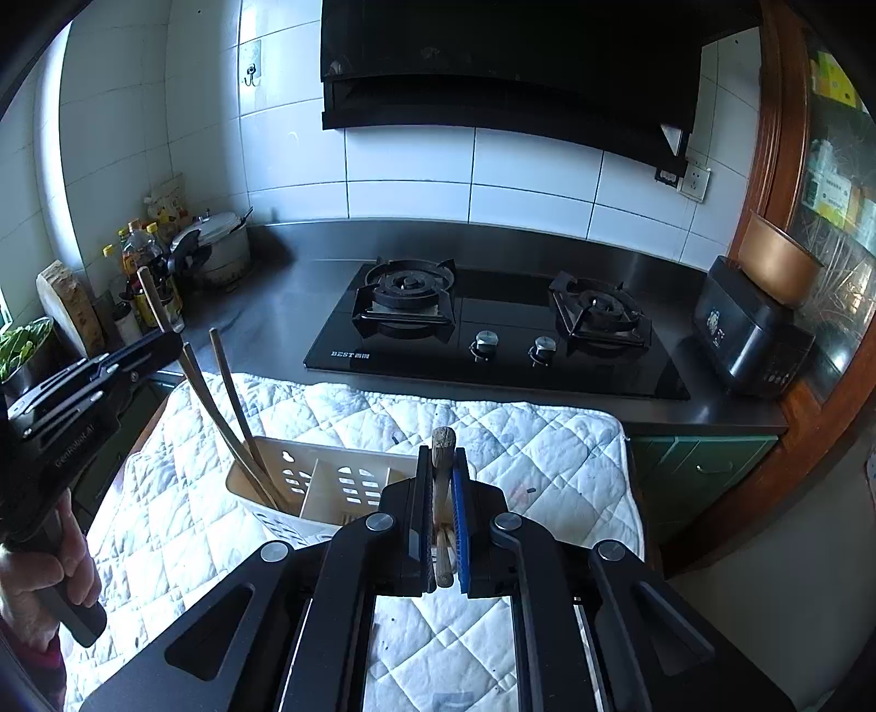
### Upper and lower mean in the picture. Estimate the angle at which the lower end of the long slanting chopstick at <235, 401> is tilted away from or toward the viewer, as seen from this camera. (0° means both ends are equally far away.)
Away from the viewer by 20°

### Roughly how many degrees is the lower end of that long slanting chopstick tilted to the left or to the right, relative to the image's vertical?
To the right by 20°

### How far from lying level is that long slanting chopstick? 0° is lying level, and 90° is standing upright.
68°

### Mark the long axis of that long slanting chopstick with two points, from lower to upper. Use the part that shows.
<264, 472> and <212, 327>

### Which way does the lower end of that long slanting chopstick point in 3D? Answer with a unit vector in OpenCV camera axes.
x=0.11, y=0.94, z=0.34

